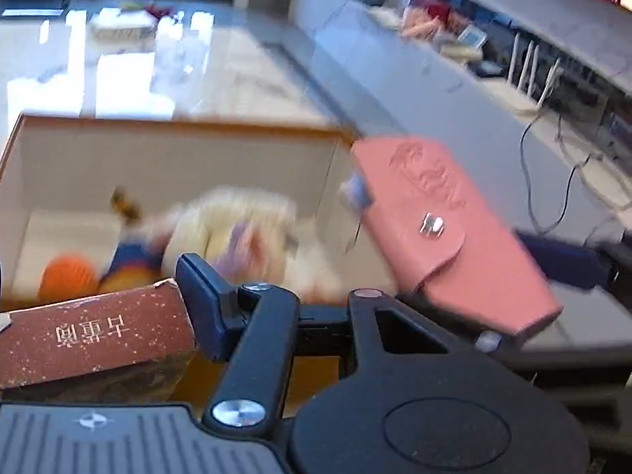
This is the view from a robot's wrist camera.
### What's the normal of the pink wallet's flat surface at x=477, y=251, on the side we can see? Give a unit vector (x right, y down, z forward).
(0.40, -0.55, -0.73)

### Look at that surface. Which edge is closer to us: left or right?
left

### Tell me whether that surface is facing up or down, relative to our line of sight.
up

